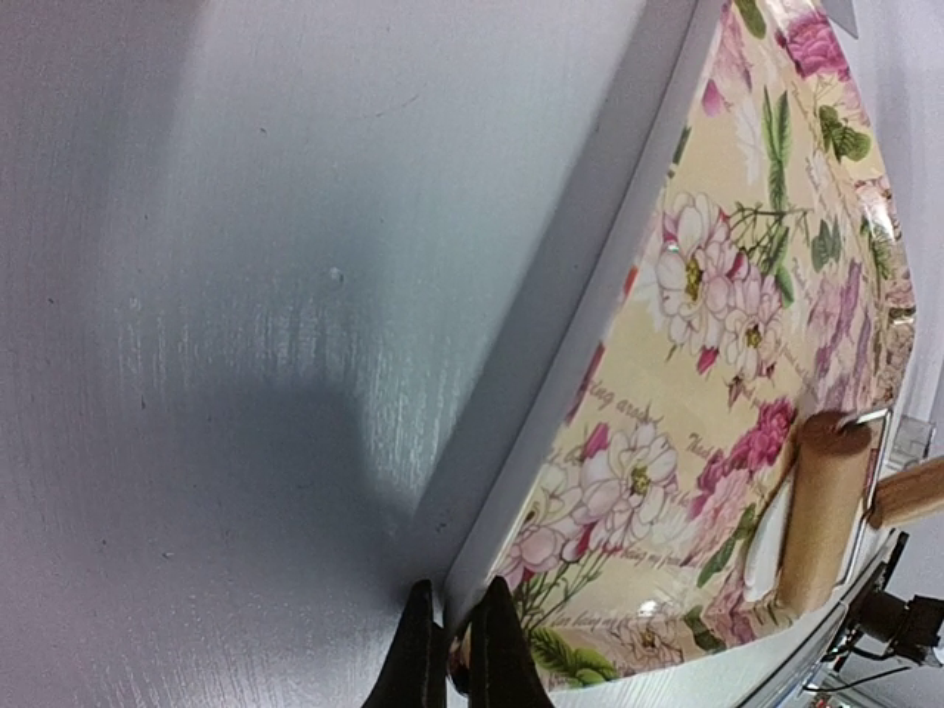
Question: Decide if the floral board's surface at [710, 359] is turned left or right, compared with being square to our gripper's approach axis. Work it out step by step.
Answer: Normal (right, down, forward): [0.50, 0.24, -0.83]
Fingers: [-0.02, -0.45, 0.90]
Result: Right.

